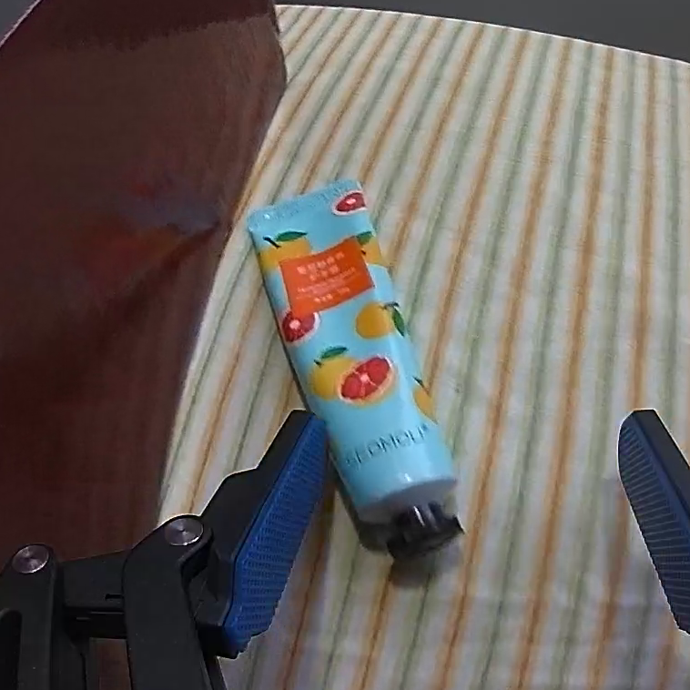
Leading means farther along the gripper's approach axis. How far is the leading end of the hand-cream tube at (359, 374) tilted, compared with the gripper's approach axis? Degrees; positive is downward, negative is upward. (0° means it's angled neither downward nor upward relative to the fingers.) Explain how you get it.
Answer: Ends: upper (302, 191); lower (427, 554)
Axis, lower to upper (right, down, forward): [-0.25, -0.78, 0.58]
Fingers: [0.20, -0.38, 0.90]
Result: -34
